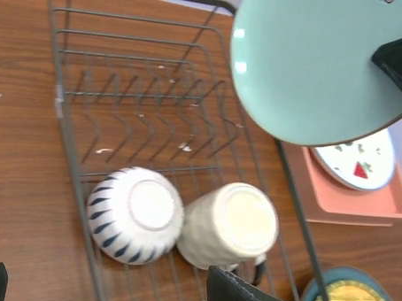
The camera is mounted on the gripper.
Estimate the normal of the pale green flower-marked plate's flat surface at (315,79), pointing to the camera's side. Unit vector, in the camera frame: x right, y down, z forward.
[-0.66, -0.07, -0.75]

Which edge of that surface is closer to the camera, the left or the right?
right

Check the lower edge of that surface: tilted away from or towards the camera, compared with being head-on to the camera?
towards

